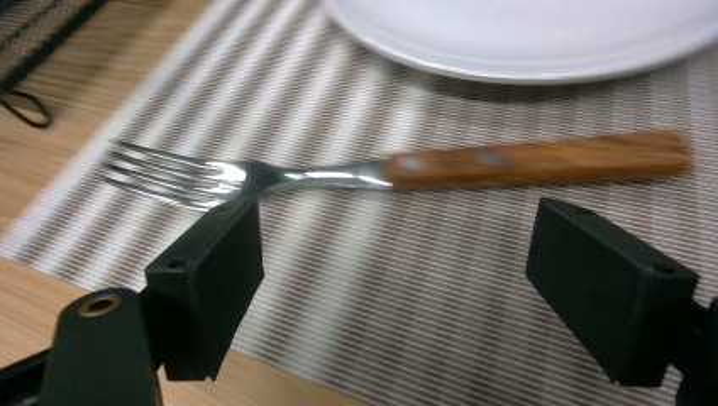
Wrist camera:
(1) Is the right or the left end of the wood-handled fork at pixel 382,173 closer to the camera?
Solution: the right end
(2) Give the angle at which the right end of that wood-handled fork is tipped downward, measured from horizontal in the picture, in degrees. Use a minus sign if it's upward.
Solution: -4
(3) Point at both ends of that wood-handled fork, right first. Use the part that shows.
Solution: 690,154 and 105,190
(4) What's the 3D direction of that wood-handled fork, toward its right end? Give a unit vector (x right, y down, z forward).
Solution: (0.98, -0.05, -0.21)
